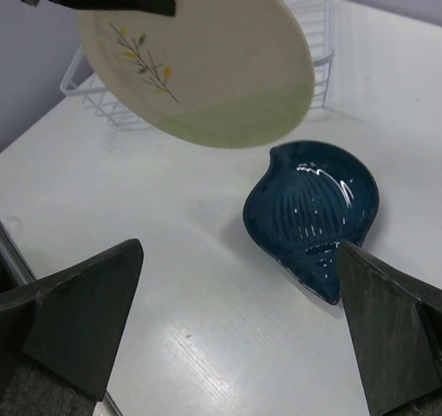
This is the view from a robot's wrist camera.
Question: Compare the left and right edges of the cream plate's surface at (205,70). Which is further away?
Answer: The left edge

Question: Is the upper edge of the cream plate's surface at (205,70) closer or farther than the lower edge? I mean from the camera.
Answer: Closer

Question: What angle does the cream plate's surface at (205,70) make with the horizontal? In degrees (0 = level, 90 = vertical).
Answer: 85°

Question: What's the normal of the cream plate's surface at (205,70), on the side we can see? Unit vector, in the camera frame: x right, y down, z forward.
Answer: [-0.23, 0.84, -0.49]

